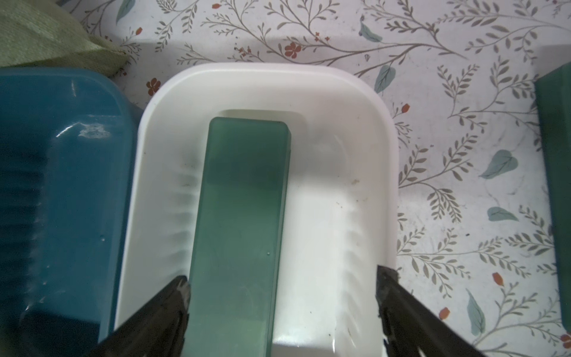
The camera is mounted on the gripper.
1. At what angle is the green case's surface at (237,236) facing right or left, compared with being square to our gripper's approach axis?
left by 2°
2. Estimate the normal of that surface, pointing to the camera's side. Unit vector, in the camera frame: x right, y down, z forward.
[-0.02, -0.06, -1.00]
